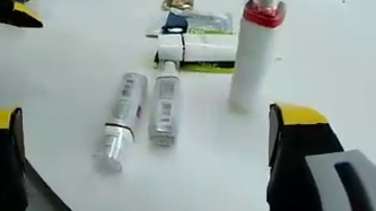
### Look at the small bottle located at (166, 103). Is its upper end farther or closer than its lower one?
Farther.

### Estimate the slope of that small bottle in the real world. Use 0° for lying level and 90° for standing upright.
1°.

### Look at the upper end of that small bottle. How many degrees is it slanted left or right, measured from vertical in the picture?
Right by 5°.

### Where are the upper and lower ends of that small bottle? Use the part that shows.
(169, 61) and (162, 146)

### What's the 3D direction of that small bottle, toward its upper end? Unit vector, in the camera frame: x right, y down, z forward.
(-0.01, -0.79, 0.61)

